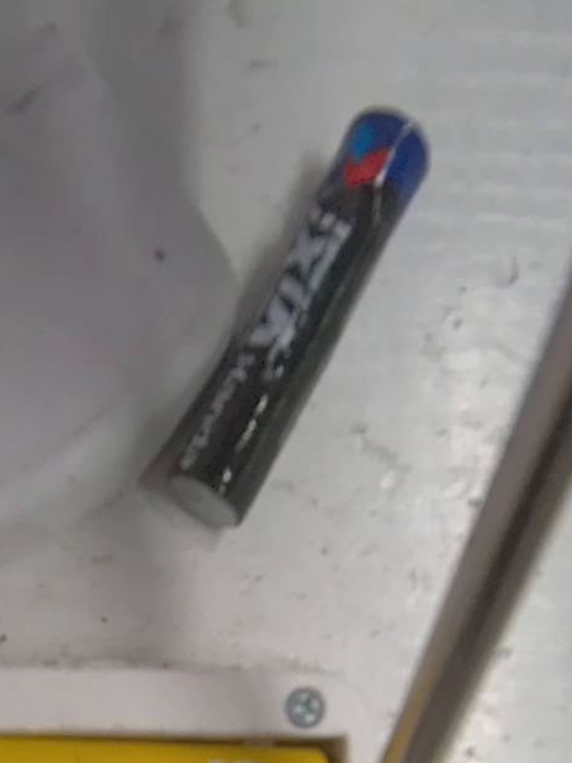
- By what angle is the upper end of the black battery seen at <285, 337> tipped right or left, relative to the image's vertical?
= 29° right
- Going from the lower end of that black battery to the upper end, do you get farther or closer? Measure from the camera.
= farther
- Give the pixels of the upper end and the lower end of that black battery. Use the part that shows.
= <407, 118> and <188, 512>
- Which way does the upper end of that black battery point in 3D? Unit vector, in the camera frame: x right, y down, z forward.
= x=0.45, y=-0.76, z=0.47
